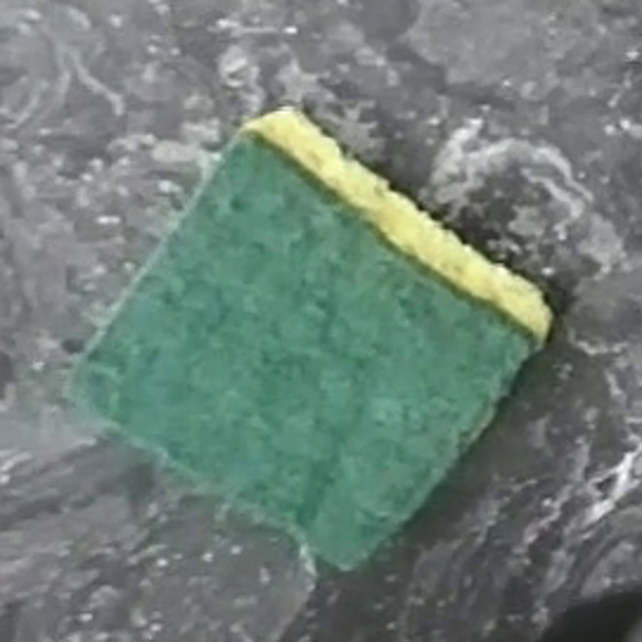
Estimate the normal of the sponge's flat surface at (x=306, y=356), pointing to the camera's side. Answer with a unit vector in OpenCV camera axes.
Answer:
[-0.47, 0.45, -0.76]
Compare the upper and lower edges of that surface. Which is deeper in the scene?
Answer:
Lower
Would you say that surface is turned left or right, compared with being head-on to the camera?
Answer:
Left
